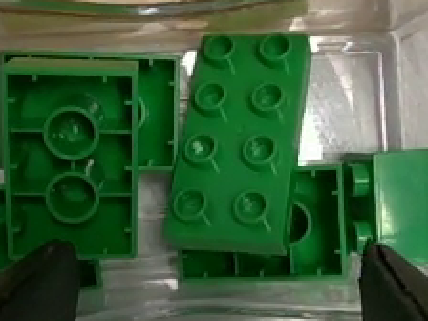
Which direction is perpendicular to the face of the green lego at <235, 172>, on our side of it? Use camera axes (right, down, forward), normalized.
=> (-0.09, -0.33, -0.94)
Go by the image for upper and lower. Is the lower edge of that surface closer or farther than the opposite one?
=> Closer.
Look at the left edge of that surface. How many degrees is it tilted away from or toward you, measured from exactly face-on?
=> 4 degrees away.
